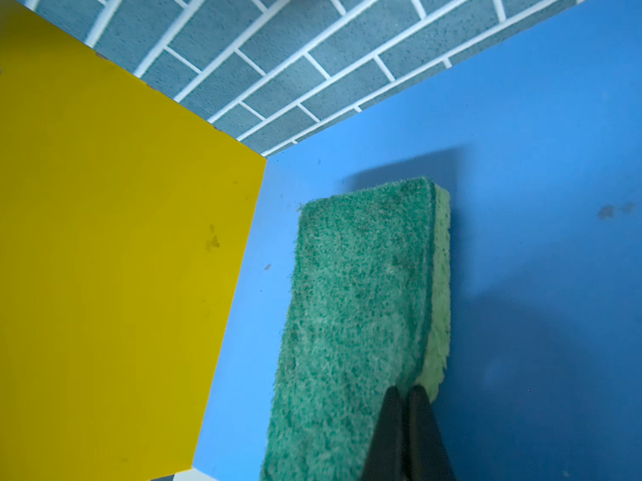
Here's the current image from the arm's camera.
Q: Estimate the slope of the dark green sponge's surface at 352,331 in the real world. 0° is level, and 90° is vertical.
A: 1 degree
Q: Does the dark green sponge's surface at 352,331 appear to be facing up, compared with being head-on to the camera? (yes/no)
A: yes
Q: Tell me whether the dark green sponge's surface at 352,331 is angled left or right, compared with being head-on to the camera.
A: left
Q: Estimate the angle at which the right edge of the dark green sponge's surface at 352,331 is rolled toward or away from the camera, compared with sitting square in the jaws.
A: toward by 33 degrees
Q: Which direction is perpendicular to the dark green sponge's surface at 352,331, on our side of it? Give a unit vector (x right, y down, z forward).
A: x=-0.73, y=-0.33, z=-0.60
